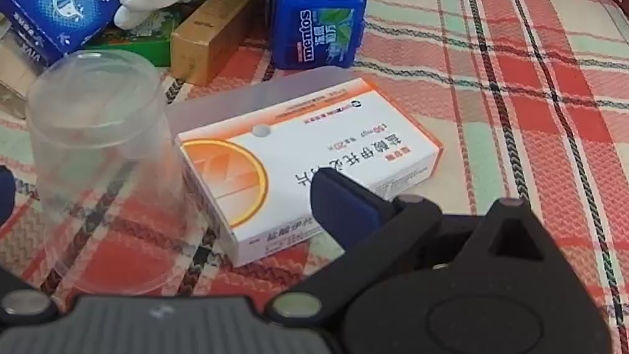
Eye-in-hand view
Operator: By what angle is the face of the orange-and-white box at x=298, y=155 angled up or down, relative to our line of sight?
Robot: 46 deg up
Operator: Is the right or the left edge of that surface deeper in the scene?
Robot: The right edge
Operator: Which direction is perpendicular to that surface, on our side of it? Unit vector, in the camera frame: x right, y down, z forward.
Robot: [0.14, -0.68, -0.72]
